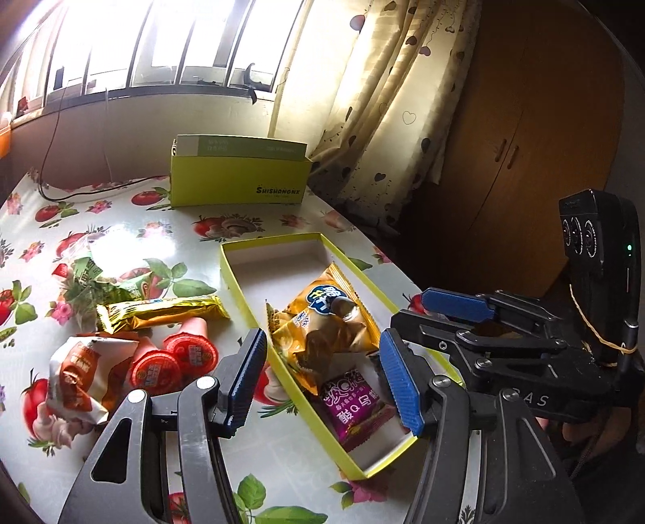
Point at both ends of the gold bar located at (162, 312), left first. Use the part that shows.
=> (98, 320) and (227, 302)
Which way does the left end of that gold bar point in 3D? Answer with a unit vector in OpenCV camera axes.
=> [-0.57, 0.02, -0.82]
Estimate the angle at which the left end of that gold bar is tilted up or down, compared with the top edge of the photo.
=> Down by 8°.
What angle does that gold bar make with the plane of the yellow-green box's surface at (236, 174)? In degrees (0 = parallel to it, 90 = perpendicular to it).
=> 14°.
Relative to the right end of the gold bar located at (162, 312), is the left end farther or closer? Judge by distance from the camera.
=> Closer.
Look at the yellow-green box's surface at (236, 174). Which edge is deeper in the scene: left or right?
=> Right.
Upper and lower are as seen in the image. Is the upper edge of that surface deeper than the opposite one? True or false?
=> False.
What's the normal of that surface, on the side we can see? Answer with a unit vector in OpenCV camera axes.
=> [0.48, 0.63, -0.61]
